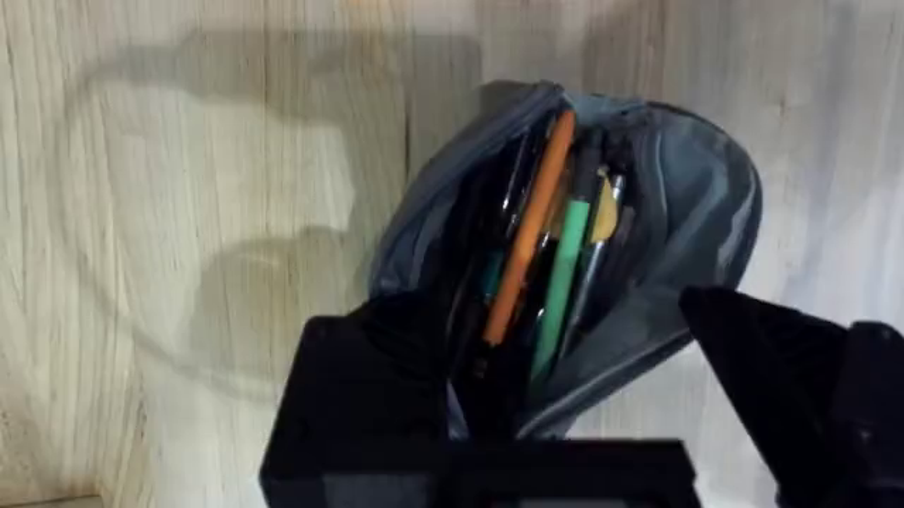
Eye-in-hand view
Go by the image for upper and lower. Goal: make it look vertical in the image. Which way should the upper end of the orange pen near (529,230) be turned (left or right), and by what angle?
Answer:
Turn it left by 19 deg
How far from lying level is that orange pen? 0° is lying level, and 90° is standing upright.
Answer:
0 deg
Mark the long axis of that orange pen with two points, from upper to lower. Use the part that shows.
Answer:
(570,110) and (490,344)
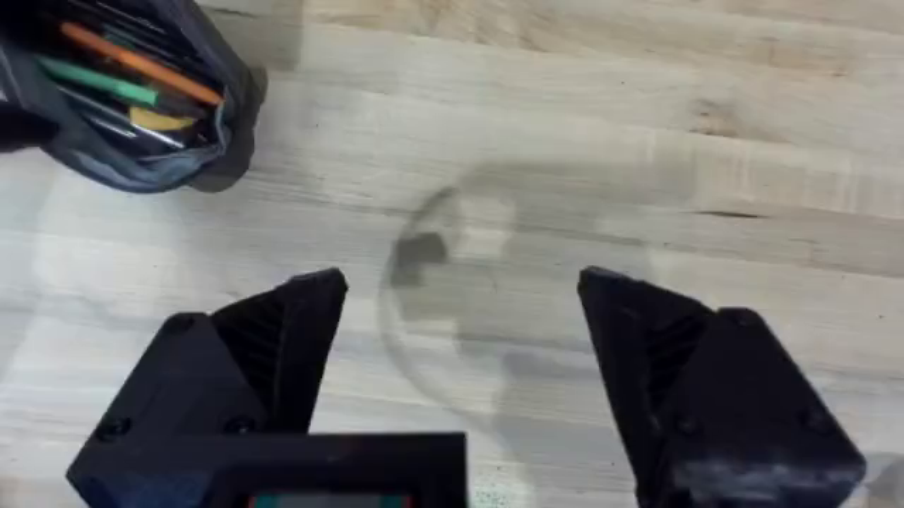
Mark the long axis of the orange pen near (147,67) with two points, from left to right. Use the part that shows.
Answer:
(60,26) and (221,102)
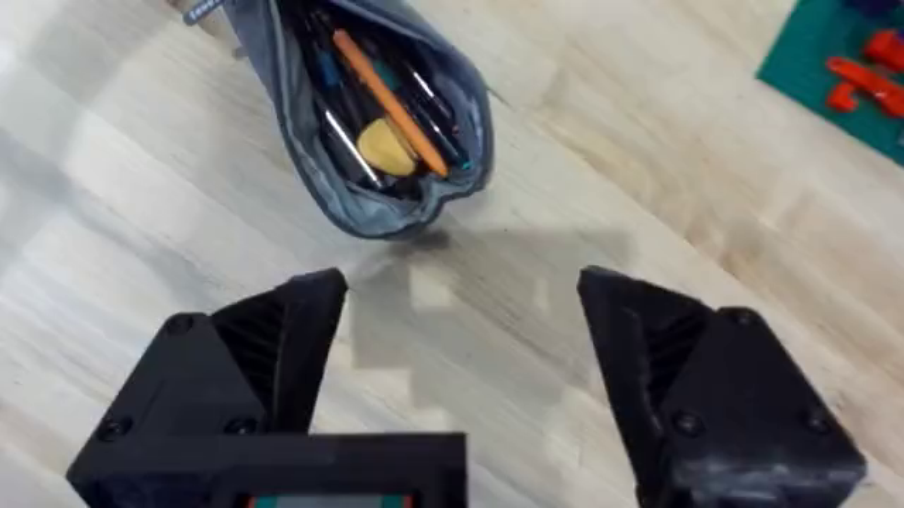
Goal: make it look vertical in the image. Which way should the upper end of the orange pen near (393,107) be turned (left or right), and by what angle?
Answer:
Turn it right by 37 deg
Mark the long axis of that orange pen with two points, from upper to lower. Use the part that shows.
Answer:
(335,31) and (446,176)
